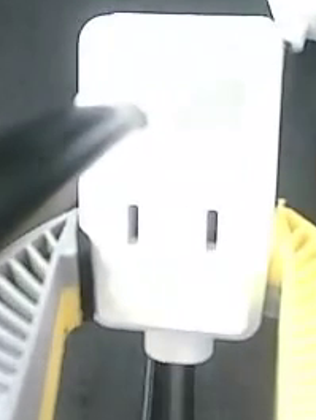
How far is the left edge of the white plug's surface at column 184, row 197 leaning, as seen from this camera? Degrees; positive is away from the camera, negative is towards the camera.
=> 8
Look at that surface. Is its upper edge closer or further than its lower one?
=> Closer.
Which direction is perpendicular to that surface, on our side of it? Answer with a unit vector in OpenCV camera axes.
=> x=-0.18, y=0.19, z=-0.96
